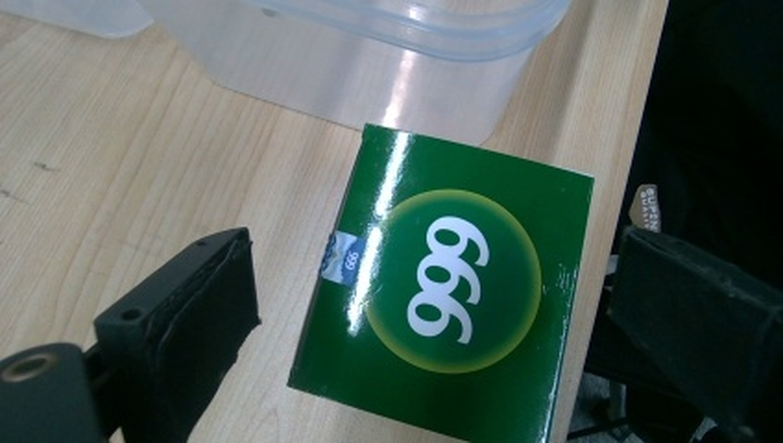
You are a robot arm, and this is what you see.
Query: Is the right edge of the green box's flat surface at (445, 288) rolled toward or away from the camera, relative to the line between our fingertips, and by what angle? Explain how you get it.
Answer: Normal (right, down, forward): (-0.05, -0.22, -0.97)
Line between the fingertips: (1.00, 0.00, 0.00)
Result: Toward the camera by 3°
